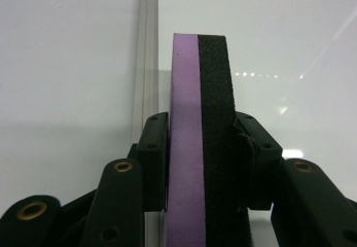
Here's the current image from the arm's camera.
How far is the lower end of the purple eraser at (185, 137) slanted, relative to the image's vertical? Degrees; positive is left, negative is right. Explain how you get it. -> Ends: lower (185, 246); upper (186, 34)
Result: 0
